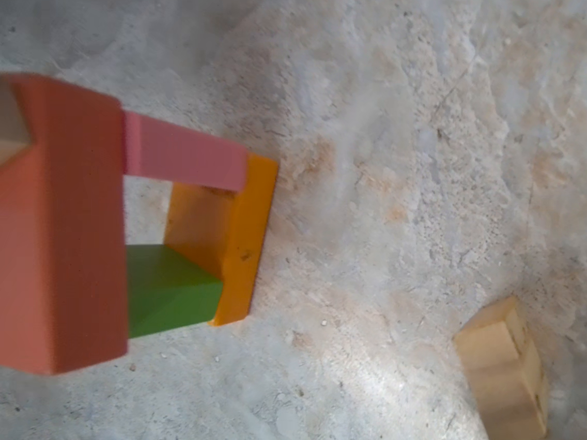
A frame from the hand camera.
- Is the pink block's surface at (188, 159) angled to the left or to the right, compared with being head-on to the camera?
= Right
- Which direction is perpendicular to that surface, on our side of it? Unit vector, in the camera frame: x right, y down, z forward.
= x=0.77, y=0.08, z=-0.63
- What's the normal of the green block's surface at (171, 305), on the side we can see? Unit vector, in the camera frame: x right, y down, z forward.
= x=0.75, y=0.28, z=-0.60
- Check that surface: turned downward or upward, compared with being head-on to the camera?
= Down
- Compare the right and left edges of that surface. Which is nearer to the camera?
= Left
